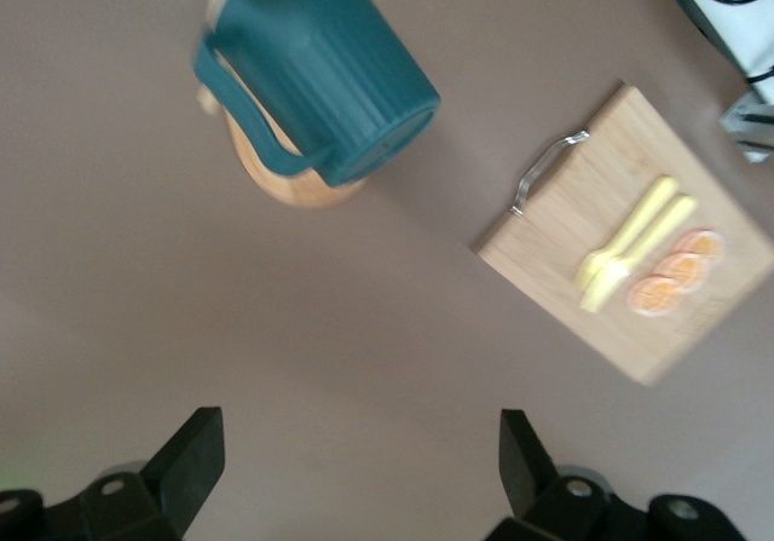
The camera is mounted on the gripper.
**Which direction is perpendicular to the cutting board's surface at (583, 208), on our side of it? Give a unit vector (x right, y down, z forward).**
[0.14, 0.41, -0.90]

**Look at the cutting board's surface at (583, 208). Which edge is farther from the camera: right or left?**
The right edge

